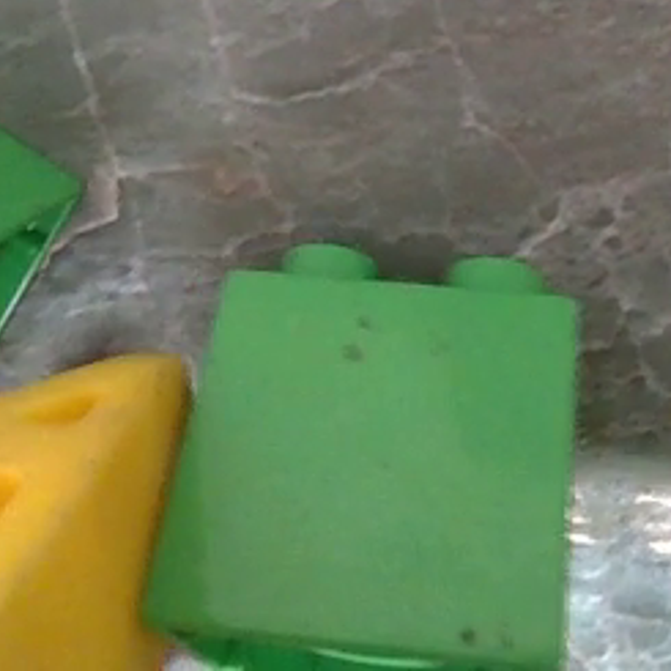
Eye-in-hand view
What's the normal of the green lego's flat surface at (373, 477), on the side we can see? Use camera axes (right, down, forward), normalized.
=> (-0.11, -0.33, -0.94)
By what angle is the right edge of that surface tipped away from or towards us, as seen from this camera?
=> Towards by 5 degrees
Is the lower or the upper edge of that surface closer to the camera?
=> Lower
